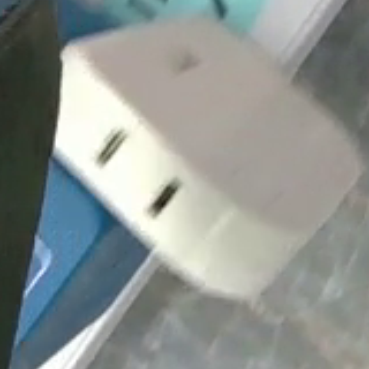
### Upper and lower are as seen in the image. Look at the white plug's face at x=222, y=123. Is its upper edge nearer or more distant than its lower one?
more distant

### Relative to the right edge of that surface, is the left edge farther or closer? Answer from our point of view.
closer

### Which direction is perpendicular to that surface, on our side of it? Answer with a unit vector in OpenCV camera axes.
x=0.54, y=-0.70, z=-0.47

